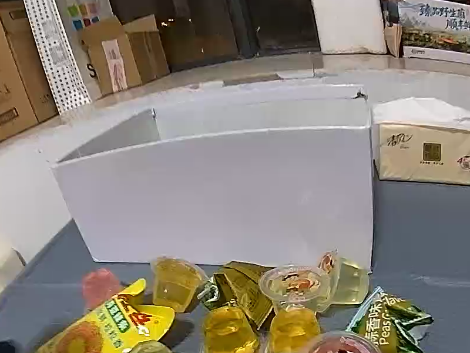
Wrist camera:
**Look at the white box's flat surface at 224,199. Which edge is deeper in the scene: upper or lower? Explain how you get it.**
Normal (right, down, forward): (-0.30, 0.42, -0.86)
Result: the lower edge

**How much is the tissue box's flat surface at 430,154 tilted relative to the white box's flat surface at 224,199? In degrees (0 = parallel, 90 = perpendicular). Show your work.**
Normal (right, down, forward): (-0.22, 0.43, -0.88)
Other normal: (-0.30, 0.42, -0.86)
Result: 5°

